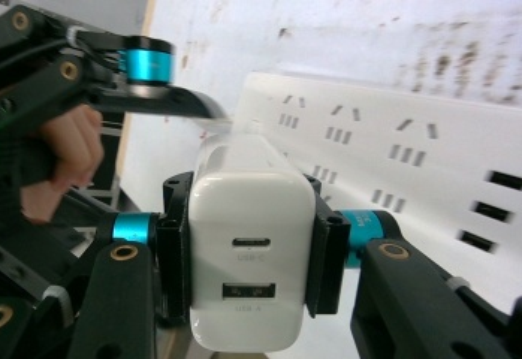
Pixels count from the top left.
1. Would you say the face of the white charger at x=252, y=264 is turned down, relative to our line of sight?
Yes
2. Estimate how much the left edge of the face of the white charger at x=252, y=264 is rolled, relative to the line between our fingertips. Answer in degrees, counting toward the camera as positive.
-1
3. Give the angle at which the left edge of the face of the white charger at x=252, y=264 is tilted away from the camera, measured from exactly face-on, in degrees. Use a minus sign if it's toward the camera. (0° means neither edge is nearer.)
-8
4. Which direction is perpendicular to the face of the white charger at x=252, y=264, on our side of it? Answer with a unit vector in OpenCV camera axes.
x=0.15, y=0.28, z=-0.95
